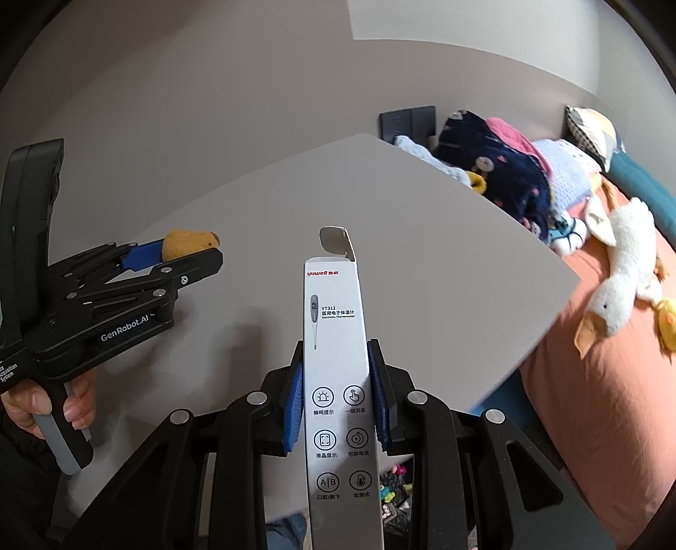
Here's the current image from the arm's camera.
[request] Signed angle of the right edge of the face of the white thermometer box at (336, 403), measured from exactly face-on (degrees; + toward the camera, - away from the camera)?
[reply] -2
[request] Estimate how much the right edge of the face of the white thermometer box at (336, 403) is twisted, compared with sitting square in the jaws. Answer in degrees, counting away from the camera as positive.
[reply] 1
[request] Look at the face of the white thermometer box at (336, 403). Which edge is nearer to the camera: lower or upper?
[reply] lower
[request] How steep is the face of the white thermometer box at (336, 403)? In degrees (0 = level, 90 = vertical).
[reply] 9 deg
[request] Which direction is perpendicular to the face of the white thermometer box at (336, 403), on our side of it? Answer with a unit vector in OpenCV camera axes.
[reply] [0.03, -0.61, -0.79]
